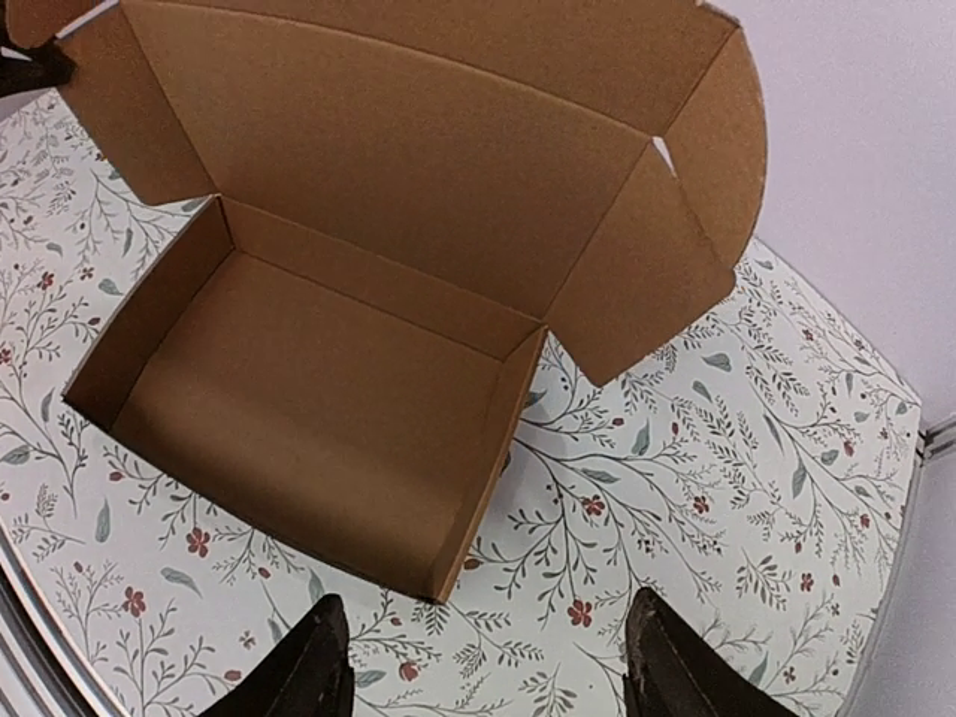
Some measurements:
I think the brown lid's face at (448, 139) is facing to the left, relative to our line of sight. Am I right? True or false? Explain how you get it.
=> Normal (right, down, forward): x=-0.36, y=0.87, z=-0.34
Result: true
